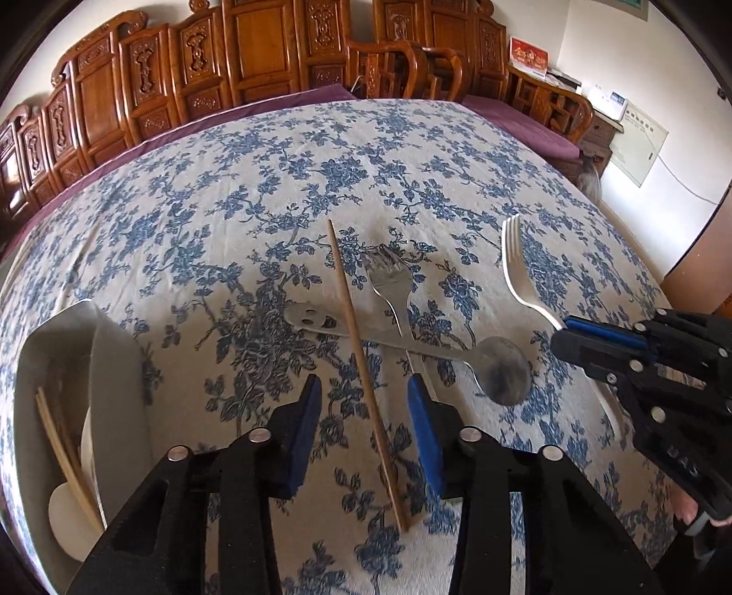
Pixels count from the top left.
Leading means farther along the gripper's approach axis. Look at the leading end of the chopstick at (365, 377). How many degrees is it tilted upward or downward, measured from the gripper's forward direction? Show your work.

Ends: upper (328, 219); lower (404, 531)
Axis, lower to upper (right, down, forward): [-0.23, -0.81, 0.54]
Fingers: [-0.01, -0.22, 0.98]
Result: Upward by 44°.

